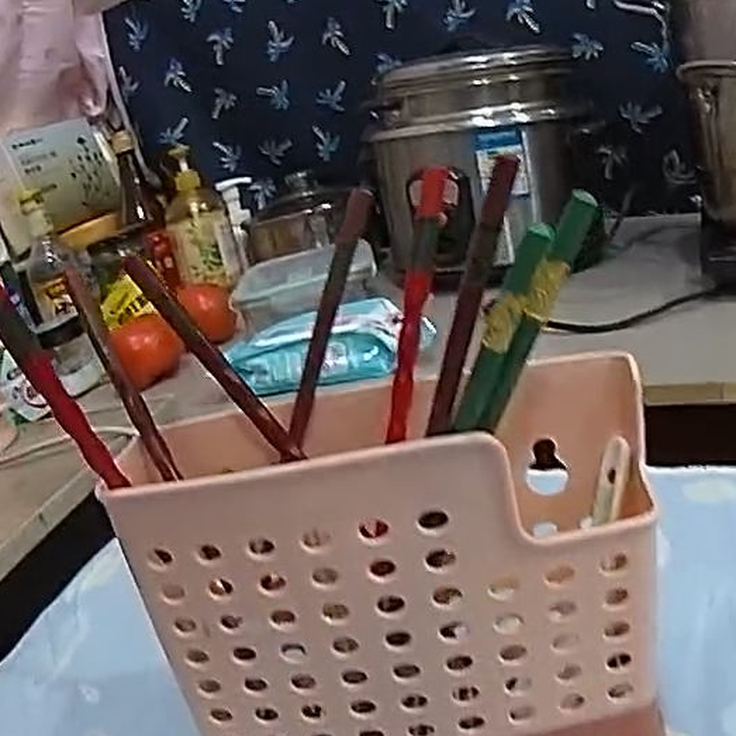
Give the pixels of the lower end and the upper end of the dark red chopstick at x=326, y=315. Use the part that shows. x=293, y=444 and x=364, y=187
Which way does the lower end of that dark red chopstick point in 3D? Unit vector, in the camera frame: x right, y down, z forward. (-0.25, 0.96, 0.12)
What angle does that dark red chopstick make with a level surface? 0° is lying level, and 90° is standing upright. 61 degrees
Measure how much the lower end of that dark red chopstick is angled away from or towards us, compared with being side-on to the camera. away from us by 4 degrees
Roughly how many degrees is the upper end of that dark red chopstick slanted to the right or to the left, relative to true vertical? to the right by 28 degrees
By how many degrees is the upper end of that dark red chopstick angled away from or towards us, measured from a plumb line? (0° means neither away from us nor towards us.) away from us by 9 degrees
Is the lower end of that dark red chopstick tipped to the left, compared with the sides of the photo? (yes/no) yes
